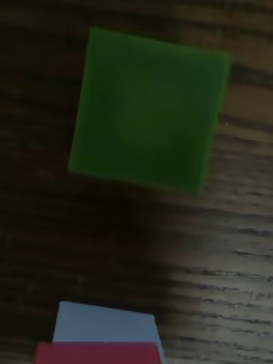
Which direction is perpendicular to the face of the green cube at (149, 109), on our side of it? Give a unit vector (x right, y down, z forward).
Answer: [0.06, 0.15, -0.99]
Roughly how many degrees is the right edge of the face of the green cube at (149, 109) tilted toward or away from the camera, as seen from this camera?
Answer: 5° away.
